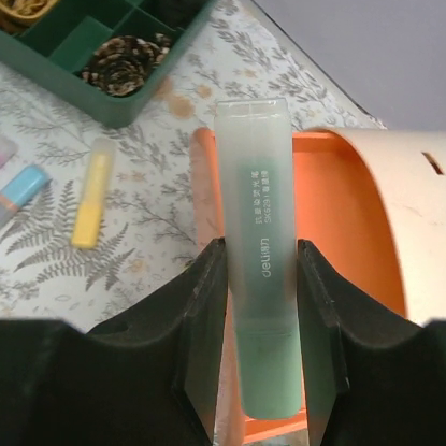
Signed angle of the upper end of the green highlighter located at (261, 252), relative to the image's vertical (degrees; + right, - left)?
-4
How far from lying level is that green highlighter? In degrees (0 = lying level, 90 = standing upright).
24 degrees
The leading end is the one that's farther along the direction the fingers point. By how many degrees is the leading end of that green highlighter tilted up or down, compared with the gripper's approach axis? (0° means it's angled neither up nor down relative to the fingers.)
50 degrees up
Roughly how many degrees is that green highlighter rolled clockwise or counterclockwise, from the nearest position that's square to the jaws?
5 degrees counterclockwise
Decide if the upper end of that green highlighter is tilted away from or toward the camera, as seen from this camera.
toward the camera
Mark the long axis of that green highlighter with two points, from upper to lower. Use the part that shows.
(250, 99) and (273, 418)
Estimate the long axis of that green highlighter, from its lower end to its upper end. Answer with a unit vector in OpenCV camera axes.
[-0.09, -0.97, -0.24]
